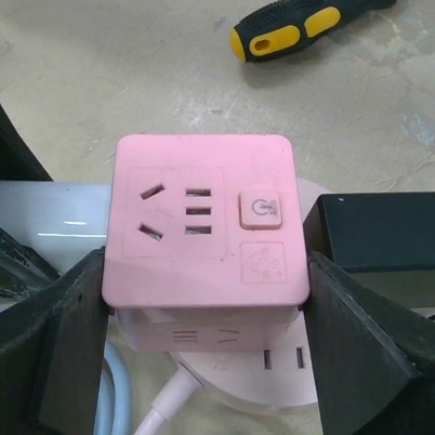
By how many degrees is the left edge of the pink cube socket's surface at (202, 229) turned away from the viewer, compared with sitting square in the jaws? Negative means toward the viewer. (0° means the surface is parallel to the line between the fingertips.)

0

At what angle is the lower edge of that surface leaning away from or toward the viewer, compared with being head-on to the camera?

toward by 23°

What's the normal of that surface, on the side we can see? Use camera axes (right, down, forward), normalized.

[0.02, -0.42, -0.91]

